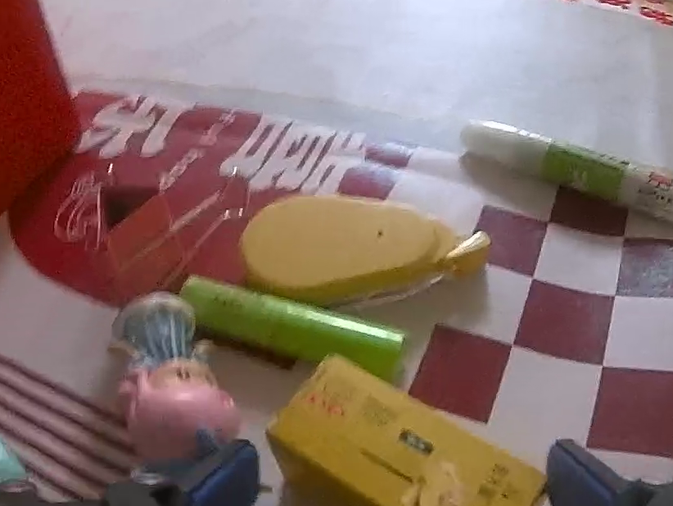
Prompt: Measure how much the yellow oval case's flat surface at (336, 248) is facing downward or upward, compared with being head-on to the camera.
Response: upward by 42°

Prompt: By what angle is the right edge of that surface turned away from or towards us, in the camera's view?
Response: towards us by 7°

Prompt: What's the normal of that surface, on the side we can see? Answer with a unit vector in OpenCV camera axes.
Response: [-0.09, -0.66, -0.74]

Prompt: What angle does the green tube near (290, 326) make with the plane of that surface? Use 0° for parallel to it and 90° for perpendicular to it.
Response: 0°

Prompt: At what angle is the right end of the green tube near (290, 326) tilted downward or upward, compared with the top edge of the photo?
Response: downward by 14°

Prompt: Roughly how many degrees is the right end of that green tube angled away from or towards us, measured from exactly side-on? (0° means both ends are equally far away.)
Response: towards us by 21°

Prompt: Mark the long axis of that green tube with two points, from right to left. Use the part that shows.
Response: (402, 354) and (178, 297)

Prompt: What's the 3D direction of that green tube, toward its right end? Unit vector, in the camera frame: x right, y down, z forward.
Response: [0.93, 0.20, -0.30]

